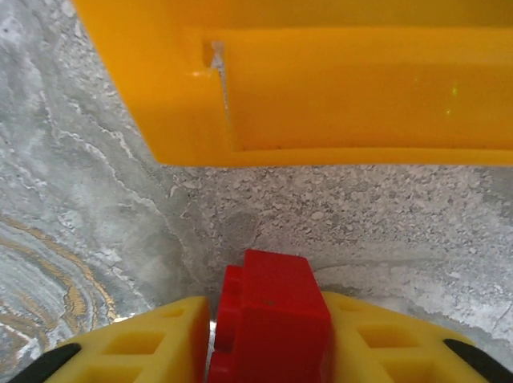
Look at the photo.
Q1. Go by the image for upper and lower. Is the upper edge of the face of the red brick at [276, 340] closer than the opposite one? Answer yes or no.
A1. Yes

